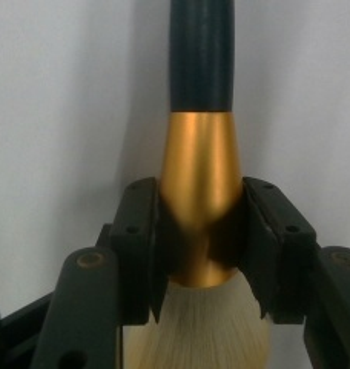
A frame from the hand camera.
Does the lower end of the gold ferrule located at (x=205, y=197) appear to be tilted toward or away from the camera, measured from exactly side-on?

Away.

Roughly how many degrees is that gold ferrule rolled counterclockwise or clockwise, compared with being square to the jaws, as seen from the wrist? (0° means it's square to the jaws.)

4 degrees counterclockwise.

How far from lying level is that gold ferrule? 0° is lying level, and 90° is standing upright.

8 degrees.

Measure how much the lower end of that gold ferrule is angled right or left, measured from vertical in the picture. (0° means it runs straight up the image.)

3 degrees right.

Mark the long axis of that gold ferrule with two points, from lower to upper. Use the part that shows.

(x=210, y=286) and (x=199, y=110)

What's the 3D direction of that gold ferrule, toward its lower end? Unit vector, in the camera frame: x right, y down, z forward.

x=0.07, y=0.99, z=0.11

